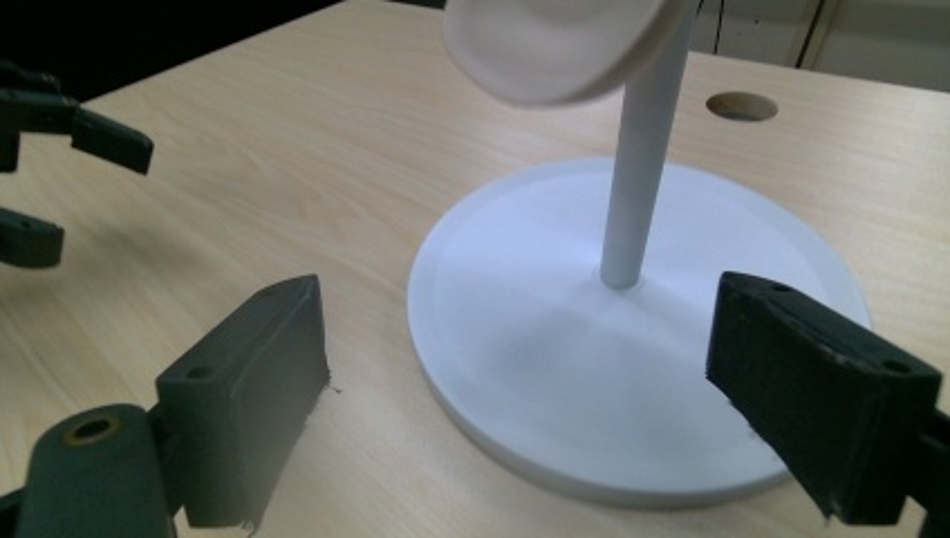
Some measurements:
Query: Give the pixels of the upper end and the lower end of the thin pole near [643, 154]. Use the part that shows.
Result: [677, 0] and [613, 287]
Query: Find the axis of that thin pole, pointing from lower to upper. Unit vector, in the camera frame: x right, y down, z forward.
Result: x=-0.04, y=-0.72, z=-0.69
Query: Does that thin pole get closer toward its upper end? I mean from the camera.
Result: yes
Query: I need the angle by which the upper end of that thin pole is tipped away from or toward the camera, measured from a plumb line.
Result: away by 1°
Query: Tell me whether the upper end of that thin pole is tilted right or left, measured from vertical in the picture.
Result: right
